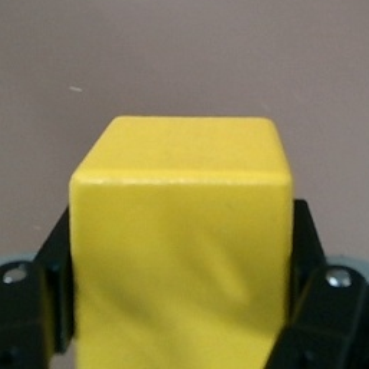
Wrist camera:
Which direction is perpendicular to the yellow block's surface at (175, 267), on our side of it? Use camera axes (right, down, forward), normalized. [-0.10, 0.32, -0.94]
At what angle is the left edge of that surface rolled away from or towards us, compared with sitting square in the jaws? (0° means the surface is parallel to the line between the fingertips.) Away by 2°.
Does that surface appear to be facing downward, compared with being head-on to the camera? Yes.
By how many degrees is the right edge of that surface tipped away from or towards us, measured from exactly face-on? Towards by 7°.
